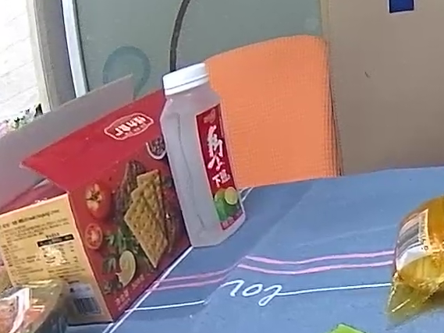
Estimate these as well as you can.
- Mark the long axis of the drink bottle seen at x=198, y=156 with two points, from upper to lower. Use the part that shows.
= x=183, y=68 and x=219, y=243
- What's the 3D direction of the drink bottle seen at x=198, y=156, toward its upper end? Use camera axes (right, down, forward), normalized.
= x=-0.26, y=-0.96, z=-0.14
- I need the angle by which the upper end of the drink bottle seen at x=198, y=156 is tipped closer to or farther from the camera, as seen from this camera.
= 6 deg closer to the camera
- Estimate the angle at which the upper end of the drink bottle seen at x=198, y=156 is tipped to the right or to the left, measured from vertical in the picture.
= 12 deg to the left
